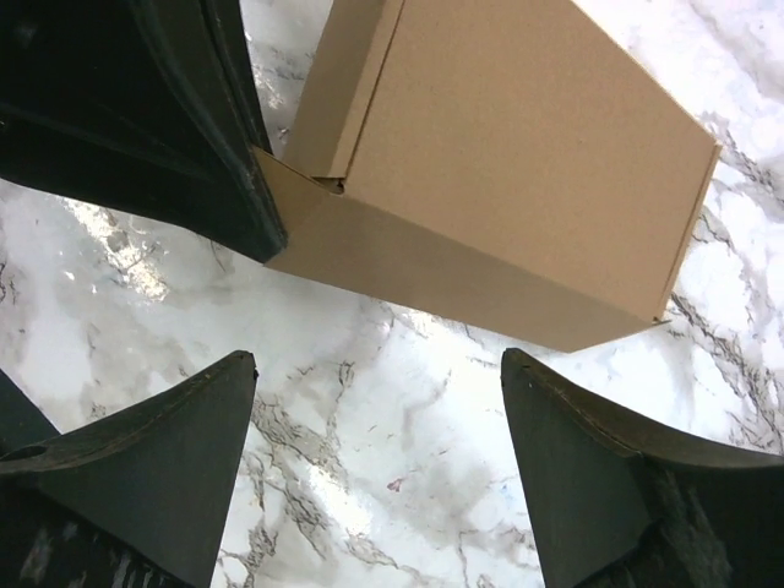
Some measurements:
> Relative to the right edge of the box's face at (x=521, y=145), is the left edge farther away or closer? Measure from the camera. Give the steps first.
Normal (right, down, forward): (0.49, 0.17, -0.86)
Result: Closer
